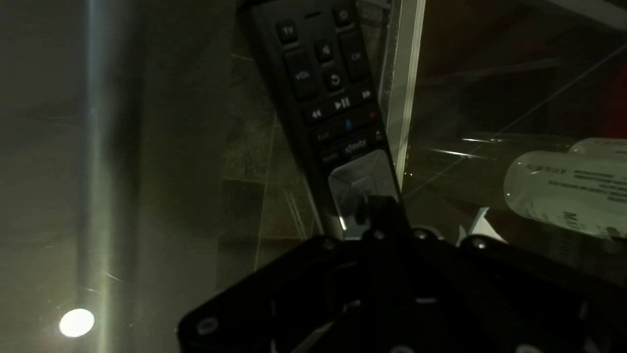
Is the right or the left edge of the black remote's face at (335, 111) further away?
right

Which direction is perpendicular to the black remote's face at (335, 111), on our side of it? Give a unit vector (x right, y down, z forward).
[0.36, 0.15, -0.92]

